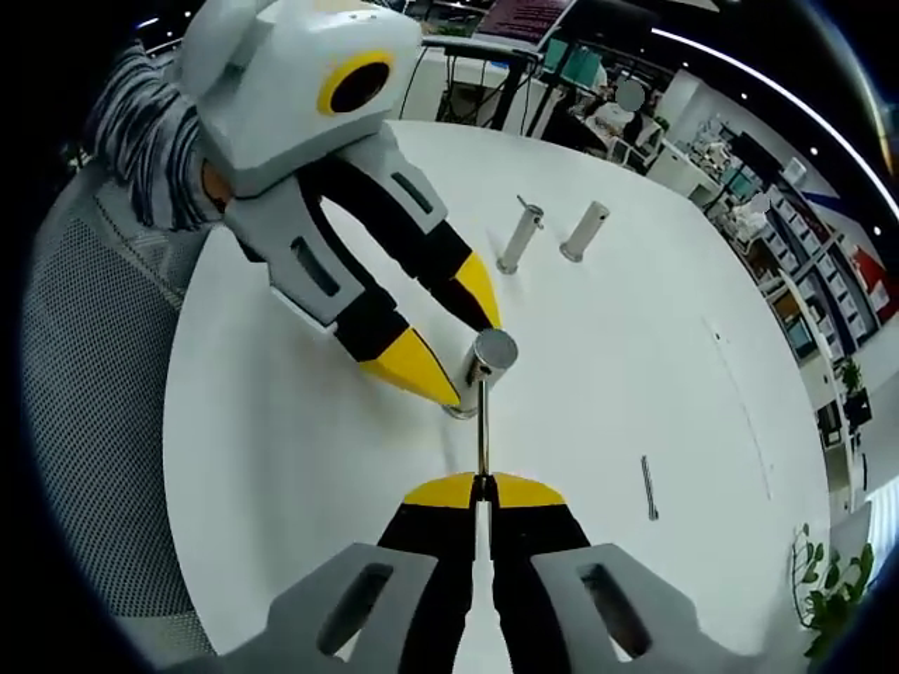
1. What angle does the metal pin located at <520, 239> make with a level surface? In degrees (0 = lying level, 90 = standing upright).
88 degrees.
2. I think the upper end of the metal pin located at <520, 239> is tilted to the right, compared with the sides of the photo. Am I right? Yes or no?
Yes.
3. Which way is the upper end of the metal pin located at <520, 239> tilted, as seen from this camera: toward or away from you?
Toward me.
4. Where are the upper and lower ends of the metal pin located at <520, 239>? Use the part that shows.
<538, 205> and <502, 272>
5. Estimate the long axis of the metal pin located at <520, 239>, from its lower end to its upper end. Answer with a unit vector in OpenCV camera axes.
[0.22, -0.51, -0.83]
